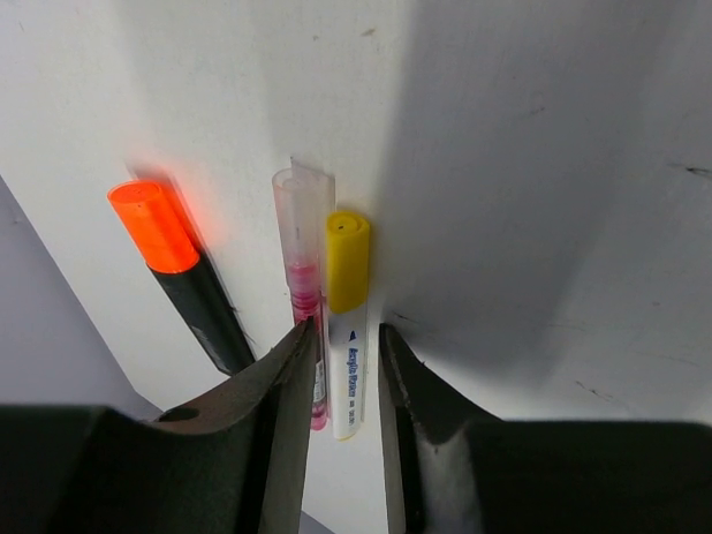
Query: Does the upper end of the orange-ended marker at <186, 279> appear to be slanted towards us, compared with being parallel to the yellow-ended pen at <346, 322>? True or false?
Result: False.
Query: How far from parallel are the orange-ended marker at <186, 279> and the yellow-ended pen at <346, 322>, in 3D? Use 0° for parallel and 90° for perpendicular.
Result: 13 degrees.
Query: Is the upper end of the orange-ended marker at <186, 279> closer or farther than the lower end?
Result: Closer.
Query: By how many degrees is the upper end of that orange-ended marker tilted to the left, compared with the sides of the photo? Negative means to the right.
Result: 31
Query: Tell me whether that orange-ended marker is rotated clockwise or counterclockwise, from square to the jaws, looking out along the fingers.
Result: CCW.
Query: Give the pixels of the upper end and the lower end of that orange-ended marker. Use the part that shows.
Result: <128, 181> and <239, 370>
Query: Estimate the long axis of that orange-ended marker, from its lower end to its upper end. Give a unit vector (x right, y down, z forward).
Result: [-0.20, -0.76, -0.62]
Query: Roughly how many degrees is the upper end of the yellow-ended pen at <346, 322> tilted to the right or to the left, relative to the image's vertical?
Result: 0 degrees.
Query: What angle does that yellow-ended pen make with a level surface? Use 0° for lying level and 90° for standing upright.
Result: 1 degree.
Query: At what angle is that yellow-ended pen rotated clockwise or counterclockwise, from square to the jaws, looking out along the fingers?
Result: CW by 2 degrees.
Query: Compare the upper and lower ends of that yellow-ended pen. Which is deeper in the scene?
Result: Lower.
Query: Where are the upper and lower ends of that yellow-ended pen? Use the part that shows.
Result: <346, 211> and <346, 438>
